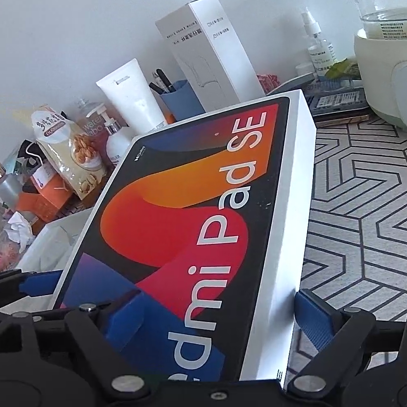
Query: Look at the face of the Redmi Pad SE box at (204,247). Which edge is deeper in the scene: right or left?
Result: the left edge
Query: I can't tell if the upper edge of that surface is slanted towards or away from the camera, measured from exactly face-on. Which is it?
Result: away from the camera
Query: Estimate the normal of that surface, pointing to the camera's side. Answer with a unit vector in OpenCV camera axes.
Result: x=-0.49, y=-0.60, z=-0.63
